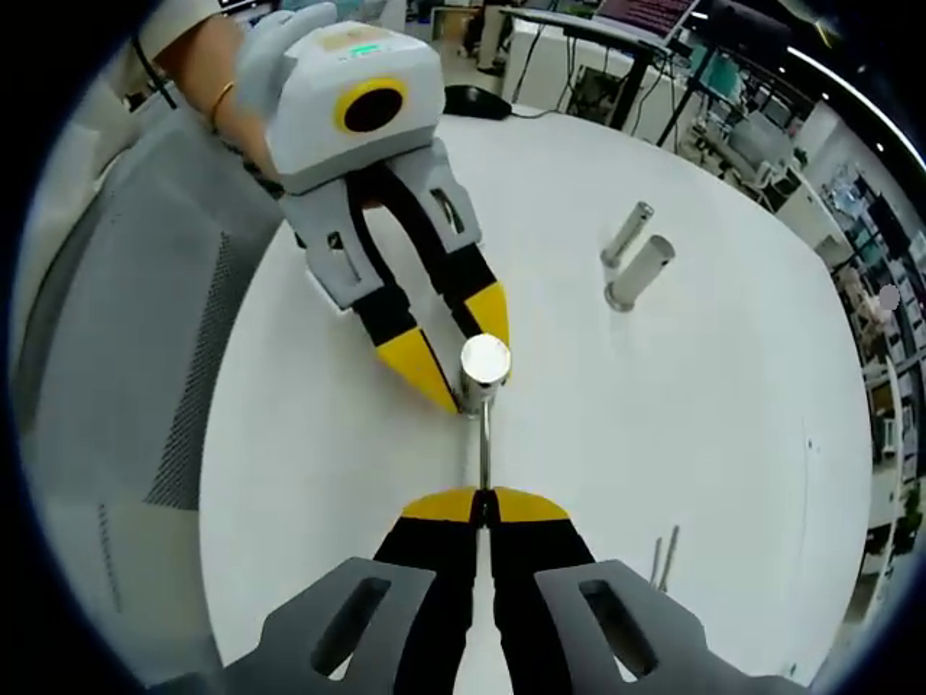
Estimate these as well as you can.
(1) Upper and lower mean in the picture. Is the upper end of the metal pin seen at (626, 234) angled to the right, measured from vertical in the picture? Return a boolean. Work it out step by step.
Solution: Ends: upper (648, 204); lower (604, 263)
Result: True
